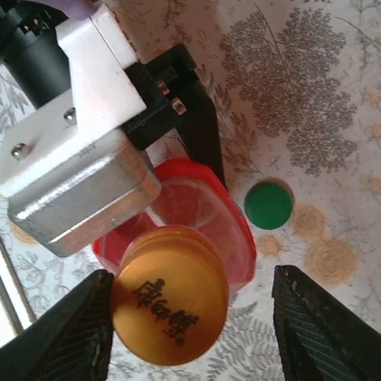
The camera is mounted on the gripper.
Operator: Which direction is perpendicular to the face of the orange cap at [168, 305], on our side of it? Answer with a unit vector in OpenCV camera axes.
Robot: [0.03, 0.11, -0.99]
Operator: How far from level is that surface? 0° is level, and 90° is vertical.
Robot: 2°
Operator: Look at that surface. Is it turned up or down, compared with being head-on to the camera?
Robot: Down
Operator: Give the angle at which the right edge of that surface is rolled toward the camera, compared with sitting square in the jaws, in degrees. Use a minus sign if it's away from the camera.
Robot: -2
